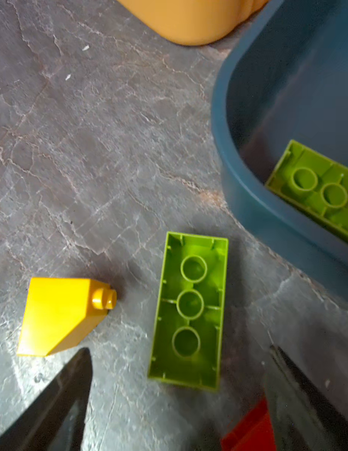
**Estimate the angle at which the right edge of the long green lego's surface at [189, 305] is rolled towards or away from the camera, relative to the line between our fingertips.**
2 degrees towards

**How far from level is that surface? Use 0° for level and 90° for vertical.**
3 degrees

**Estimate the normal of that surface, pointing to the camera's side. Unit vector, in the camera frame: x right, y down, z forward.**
(-0.04, -0.34, -0.94)

